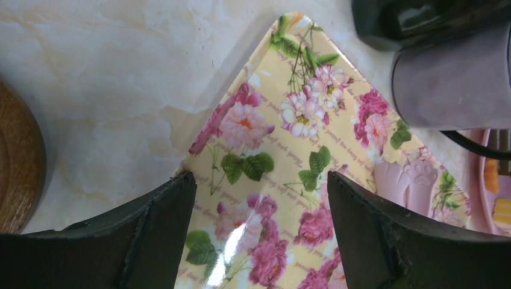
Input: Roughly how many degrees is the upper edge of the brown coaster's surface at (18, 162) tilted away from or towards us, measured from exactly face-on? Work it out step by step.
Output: Normal (right, down, forward): x=0.41, y=0.00, z=-0.91
Result: 3° towards us.
